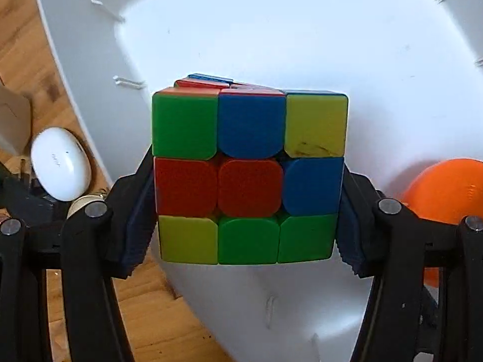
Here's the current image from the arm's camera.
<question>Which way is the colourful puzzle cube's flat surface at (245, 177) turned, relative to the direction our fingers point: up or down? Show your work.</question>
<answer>Normal (right, down, forward): x=0.03, y=0.35, z=-0.94
Fingers: x=-0.02, y=-0.59, z=0.81
Result: Up</answer>
